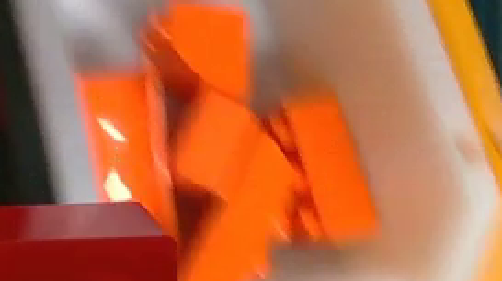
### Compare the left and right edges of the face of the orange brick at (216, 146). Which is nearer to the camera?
left

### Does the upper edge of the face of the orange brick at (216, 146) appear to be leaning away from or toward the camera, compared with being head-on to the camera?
away

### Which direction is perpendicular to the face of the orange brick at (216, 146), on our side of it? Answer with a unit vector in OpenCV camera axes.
(0.34, -0.20, -0.92)

